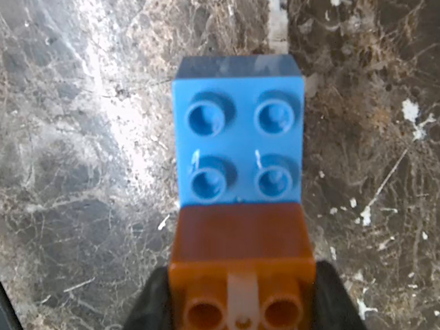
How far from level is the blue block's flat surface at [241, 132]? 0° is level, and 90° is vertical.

4 degrees.

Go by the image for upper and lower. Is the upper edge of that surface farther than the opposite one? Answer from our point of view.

No.

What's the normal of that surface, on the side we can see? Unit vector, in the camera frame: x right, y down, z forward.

[-0.02, 0.47, -0.88]

